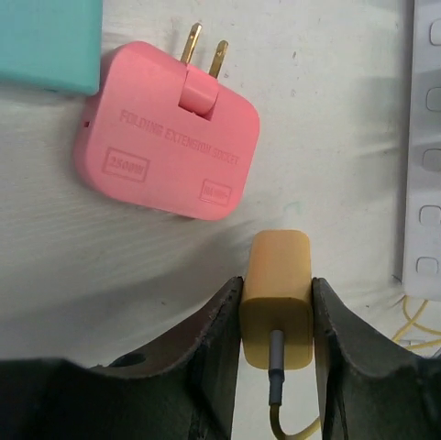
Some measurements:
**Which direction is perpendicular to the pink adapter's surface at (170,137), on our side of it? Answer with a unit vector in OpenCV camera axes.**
(0.54, 0.18, -0.83)

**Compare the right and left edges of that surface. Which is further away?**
the right edge

